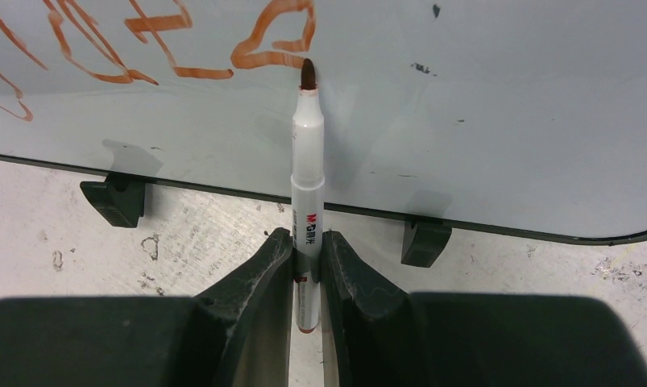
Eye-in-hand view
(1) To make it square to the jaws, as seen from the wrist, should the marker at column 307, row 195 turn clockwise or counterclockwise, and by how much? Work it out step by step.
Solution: Ends: upper column 308, row 59; lower column 306, row 332
Axis, lower to upper (right, down, forward): (0.03, -0.77, -0.64)
Fingers: (-0.02, -0.77, 0.64)
Result: turn it 1° counterclockwise
